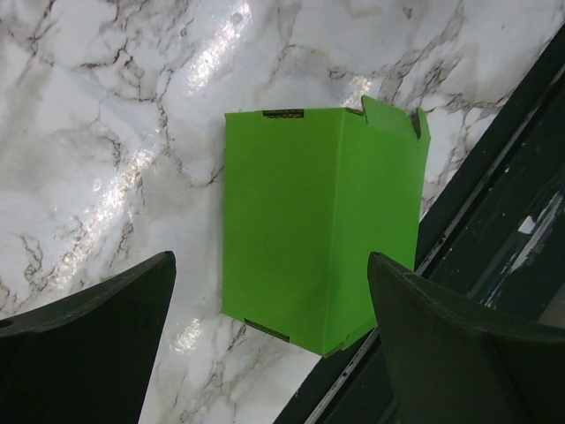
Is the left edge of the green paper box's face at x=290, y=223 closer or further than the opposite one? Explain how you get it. Normal (right, down, forward): [-0.57, 0.10, -0.81]
Result: Further
